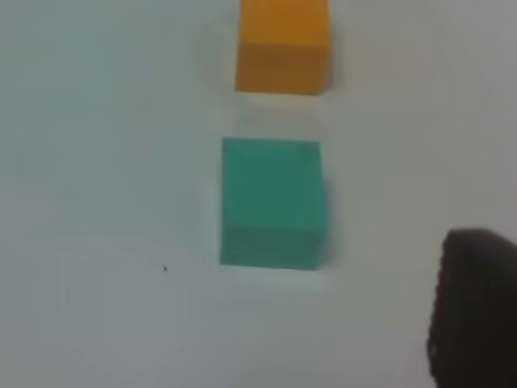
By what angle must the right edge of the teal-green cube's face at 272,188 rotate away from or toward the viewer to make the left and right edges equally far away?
turn it toward the viewer by 7 deg
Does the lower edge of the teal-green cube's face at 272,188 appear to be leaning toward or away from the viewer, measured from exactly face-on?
toward
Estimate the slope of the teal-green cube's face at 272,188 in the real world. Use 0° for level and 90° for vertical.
5 deg
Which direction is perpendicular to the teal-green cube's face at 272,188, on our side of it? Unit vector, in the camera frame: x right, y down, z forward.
x=0.09, y=-0.44, z=-0.89
